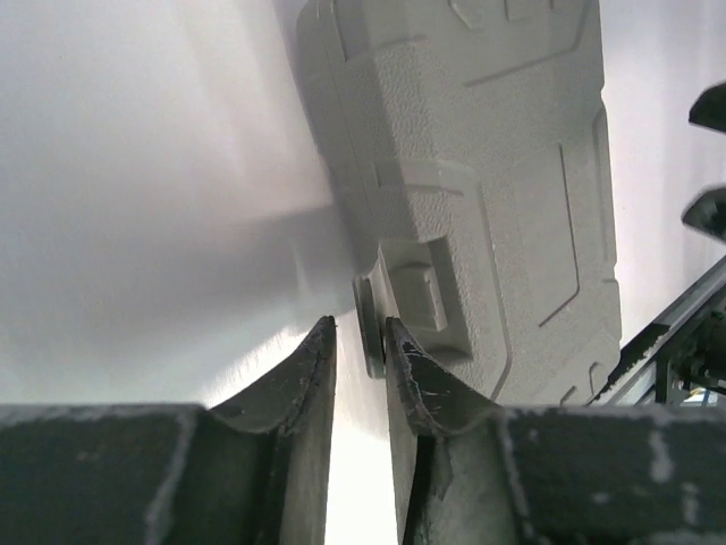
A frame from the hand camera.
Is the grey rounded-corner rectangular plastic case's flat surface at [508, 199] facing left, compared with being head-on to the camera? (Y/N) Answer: N
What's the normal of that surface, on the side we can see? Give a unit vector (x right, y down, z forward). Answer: [0.60, 0.12, -0.79]
